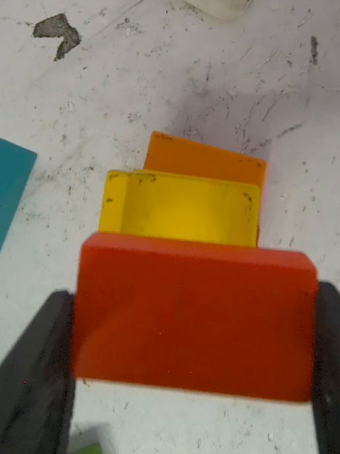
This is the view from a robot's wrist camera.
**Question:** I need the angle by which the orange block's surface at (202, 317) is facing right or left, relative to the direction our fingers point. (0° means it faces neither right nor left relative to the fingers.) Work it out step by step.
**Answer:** Normal (right, down, forward): x=-0.09, y=0.18, z=-0.98
Fingers: x=0.02, y=-0.72, z=0.69
Result: Left by 5°

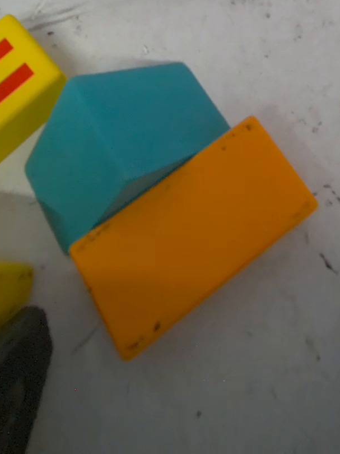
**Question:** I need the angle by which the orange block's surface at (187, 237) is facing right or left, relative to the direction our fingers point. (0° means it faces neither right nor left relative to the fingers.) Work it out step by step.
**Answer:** Normal (right, down, forward): x=-0.14, y=-0.04, z=-0.99
Fingers: x=0.10, y=-0.68, z=0.72
Result: Left by 2°

